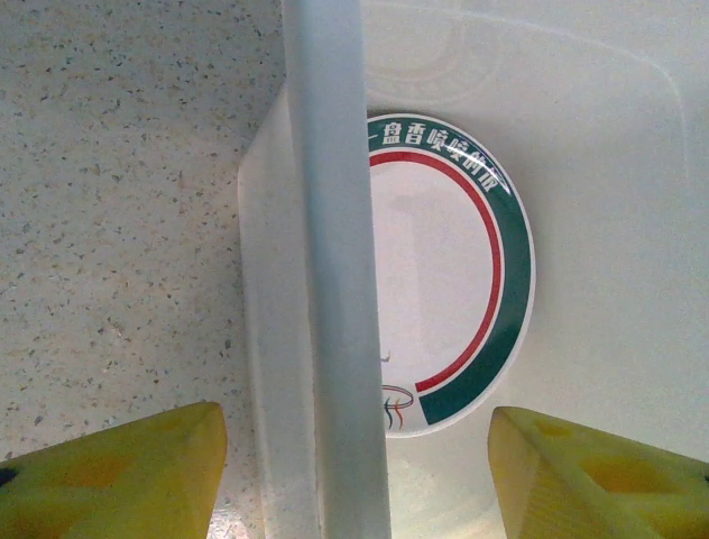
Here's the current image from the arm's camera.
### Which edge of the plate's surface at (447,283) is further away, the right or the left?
right

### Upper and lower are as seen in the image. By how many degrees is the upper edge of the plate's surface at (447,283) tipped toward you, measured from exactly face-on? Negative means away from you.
3

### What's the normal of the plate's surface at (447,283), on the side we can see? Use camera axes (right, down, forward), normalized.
x=0.37, y=0.02, z=-0.93

